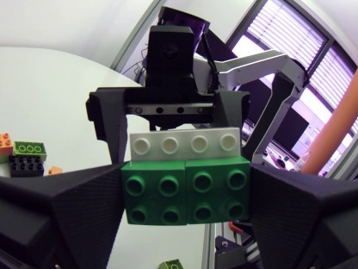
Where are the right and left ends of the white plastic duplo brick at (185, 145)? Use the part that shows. (240, 141) and (130, 147)
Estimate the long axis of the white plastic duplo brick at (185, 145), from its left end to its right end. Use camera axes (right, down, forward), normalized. x=1.00, y=-0.05, z=-0.01
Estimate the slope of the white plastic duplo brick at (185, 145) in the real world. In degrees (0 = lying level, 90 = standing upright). 36 degrees.
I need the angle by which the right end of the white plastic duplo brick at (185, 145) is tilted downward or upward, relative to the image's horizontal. 3 degrees upward.
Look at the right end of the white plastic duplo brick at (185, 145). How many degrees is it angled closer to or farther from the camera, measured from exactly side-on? 1 degree farther from the camera.
